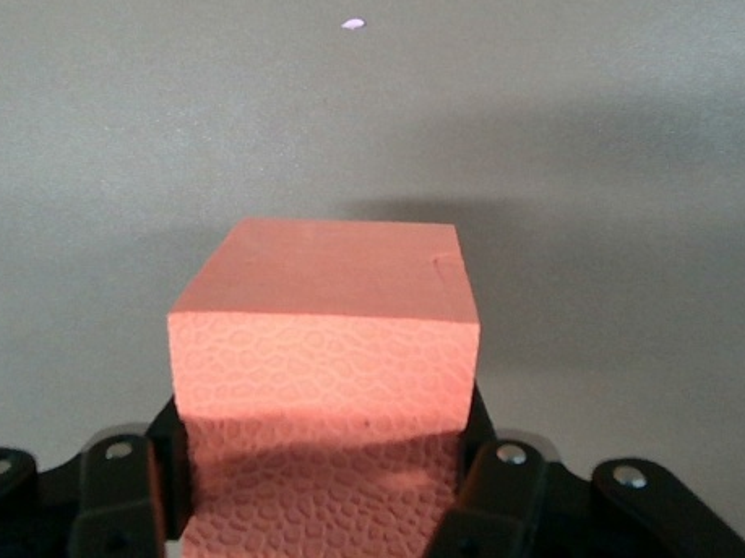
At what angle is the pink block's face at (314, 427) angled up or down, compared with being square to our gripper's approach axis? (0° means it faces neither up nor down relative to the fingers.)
Down by 6°

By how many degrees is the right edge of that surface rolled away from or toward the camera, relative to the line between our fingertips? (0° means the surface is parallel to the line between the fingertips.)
Toward by 1°

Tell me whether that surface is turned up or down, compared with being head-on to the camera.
Down

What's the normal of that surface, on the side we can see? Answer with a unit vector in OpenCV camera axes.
(-0.02, 0.35, -0.94)

